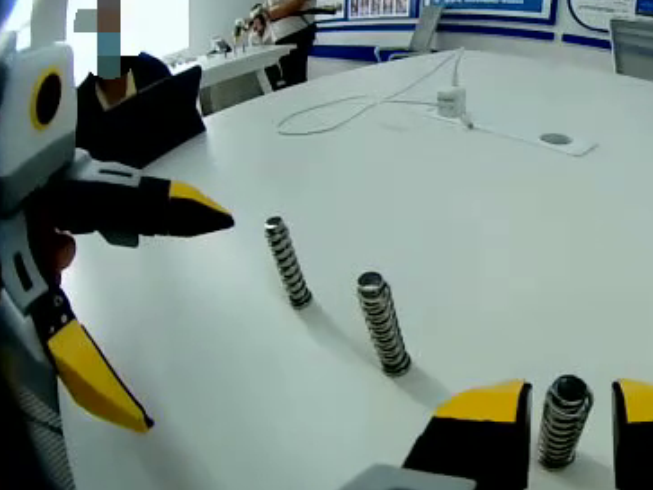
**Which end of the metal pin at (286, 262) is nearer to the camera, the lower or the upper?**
Upper.

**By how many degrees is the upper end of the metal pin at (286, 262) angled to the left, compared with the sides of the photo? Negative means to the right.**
19

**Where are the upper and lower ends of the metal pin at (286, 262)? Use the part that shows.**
(272, 217) and (303, 306)

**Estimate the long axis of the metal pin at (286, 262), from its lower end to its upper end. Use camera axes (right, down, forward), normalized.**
[-0.23, -0.82, -0.53]

